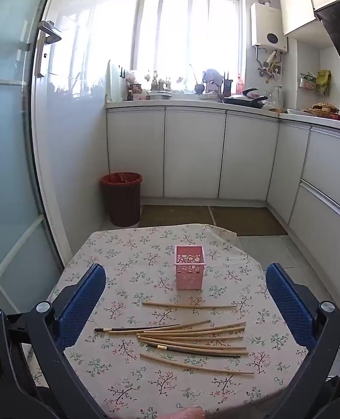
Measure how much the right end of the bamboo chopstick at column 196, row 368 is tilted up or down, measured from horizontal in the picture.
10 degrees down.
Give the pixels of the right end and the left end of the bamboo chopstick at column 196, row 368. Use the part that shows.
column 253, row 373 and column 139, row 354
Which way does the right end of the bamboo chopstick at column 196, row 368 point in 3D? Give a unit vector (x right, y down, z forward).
[0.96, 0.13, -0.26]
